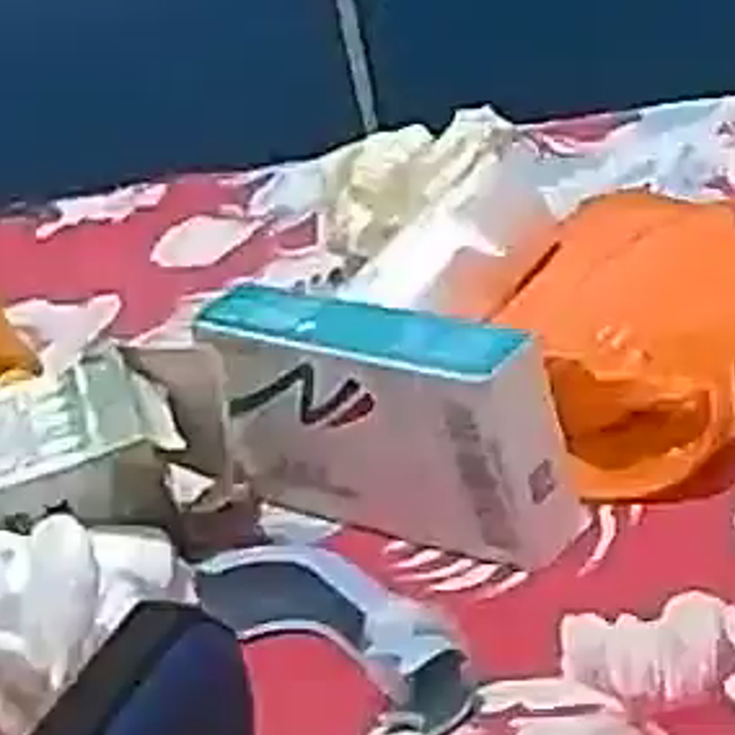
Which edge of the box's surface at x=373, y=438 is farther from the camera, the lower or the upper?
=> lower
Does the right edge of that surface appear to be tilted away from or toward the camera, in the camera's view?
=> toward
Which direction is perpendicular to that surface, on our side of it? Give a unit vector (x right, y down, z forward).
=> x=-0.62, y=0.51, z=-0.60
